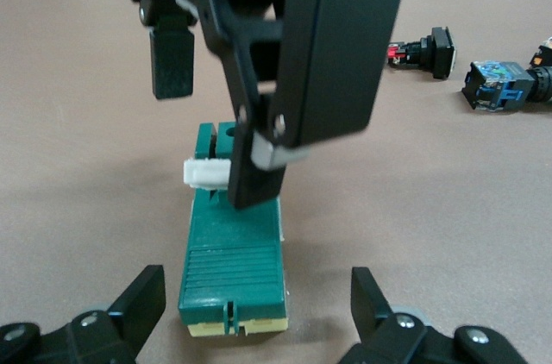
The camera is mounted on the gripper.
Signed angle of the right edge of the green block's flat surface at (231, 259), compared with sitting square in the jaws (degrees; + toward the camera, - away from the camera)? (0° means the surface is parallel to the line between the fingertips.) 0
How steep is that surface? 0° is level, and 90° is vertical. 2 deg
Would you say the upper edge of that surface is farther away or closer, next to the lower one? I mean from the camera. farther away
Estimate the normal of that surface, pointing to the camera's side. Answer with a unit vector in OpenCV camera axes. (-0.03, -0.68, -0.73)
